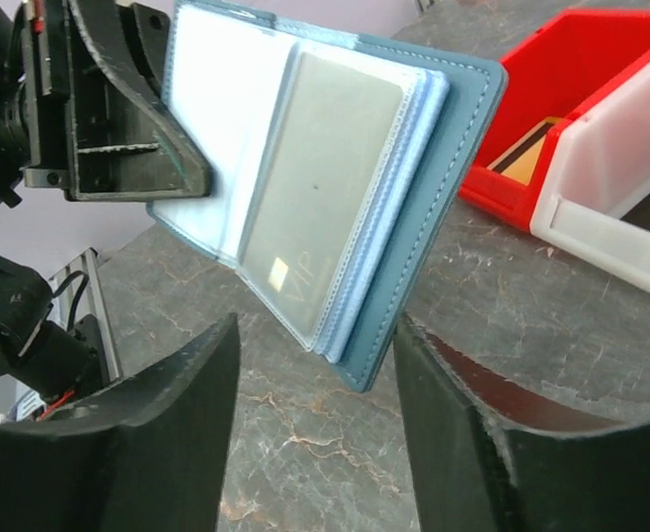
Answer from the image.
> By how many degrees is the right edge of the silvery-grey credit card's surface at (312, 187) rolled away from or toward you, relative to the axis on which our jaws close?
48 deg toward me
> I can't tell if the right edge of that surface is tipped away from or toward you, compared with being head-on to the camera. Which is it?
toward me
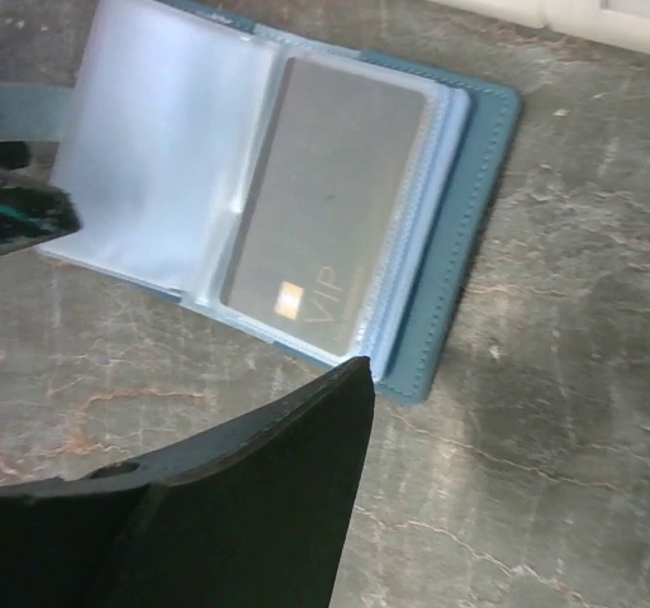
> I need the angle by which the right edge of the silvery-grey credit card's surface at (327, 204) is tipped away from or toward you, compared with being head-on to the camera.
36 deg toward me
